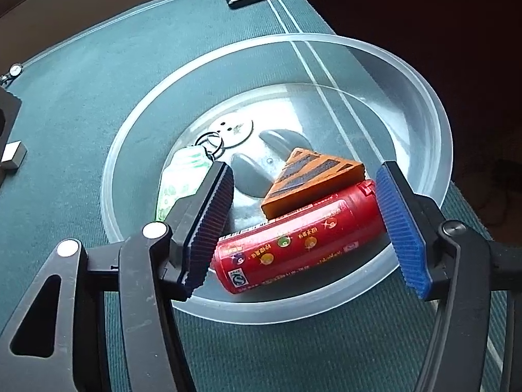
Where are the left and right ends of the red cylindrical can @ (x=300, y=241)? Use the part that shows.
(x=213, y=274) and (x=383, y=201)
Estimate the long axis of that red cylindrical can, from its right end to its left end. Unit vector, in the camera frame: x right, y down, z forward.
x=-0.92, y=0.38, z=0.03
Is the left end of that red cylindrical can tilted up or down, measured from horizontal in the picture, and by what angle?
23° down
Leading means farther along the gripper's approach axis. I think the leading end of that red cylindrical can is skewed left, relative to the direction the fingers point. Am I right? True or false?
False
